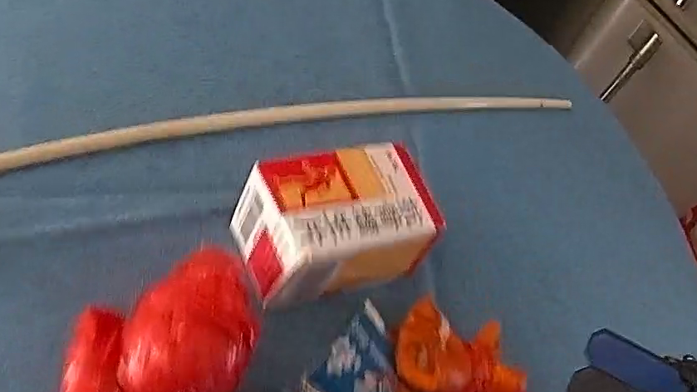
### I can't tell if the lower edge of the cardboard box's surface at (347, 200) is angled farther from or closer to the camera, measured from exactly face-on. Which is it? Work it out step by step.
Normal (right, down, forward): (0.44, -0.55, -0.72)
Result: closer to the camera

